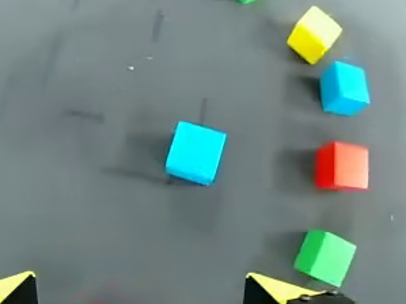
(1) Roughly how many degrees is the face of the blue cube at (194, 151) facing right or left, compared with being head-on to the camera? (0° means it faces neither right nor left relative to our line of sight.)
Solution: Right by 4 degrees.
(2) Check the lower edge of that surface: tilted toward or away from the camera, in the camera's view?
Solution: Toward the camera.
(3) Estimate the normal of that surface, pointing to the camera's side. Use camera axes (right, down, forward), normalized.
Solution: x=0.10, y=-0.21, z=-0.97
